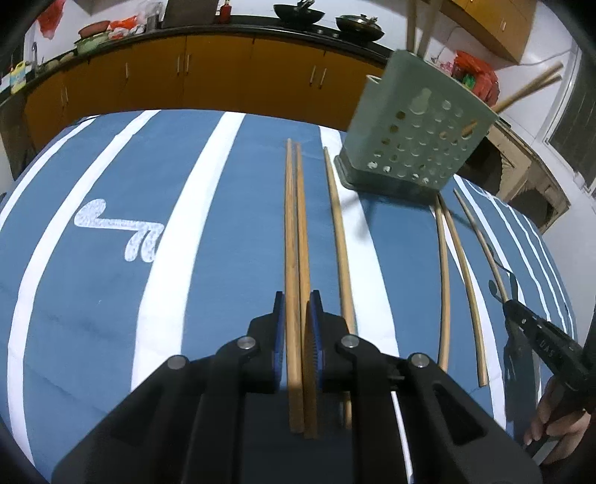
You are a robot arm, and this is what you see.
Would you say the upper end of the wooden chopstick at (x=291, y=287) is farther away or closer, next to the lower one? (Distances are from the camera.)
farther away

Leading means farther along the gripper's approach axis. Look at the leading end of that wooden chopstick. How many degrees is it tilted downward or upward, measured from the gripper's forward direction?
36 degrees upward

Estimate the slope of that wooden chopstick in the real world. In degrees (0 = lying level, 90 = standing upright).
2 degrees

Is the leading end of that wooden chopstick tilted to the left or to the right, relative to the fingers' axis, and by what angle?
2 degrees to the left

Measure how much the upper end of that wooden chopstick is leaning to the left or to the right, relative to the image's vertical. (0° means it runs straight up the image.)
2 degrees to the left

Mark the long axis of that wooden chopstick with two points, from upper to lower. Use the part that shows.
(x=288, y=139) and (x=296, y=432)

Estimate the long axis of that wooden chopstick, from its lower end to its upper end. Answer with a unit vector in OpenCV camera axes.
(-0.04, -0.78, 0.63)

